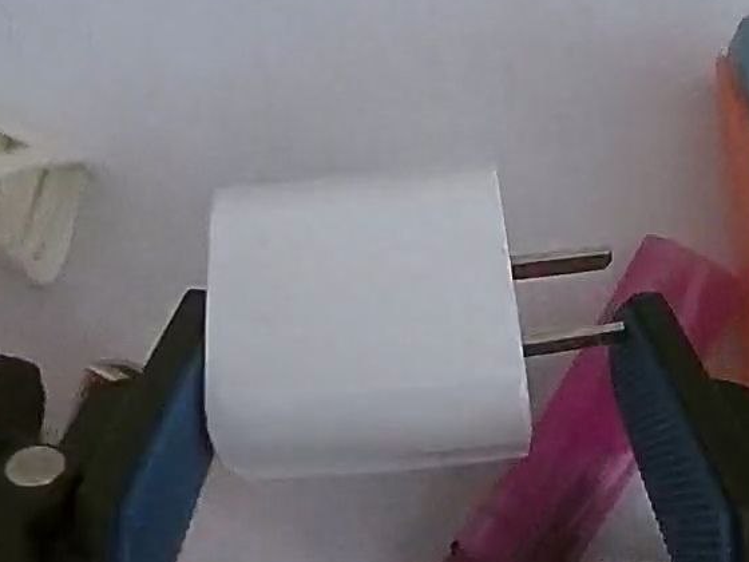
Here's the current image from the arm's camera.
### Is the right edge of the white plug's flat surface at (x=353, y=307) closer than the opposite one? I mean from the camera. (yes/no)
Yes.

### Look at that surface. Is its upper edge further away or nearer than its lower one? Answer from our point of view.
Further away.

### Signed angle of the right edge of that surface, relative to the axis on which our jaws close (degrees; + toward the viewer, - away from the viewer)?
6

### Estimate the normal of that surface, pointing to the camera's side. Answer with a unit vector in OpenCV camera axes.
[-0.15, -0.27, -0.95]

